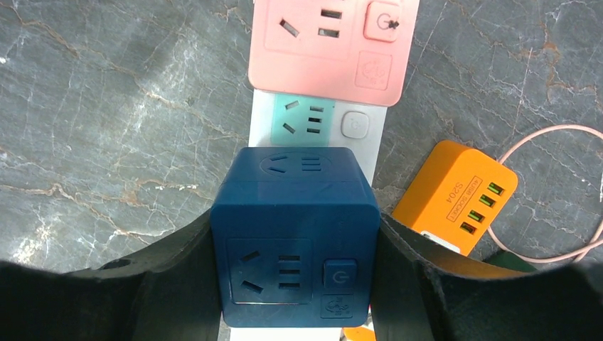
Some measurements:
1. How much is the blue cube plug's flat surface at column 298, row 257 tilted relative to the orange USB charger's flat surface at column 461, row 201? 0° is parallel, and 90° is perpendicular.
7 deg
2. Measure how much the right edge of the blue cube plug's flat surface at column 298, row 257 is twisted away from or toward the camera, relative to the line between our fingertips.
0 deg
